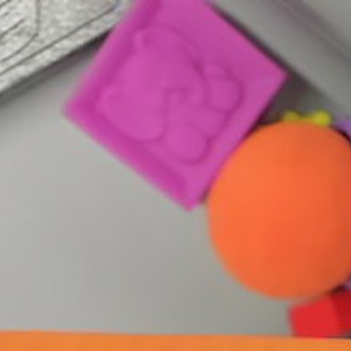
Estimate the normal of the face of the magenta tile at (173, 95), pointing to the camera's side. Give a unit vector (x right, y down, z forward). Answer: (0.05, -0.05, -1.00)
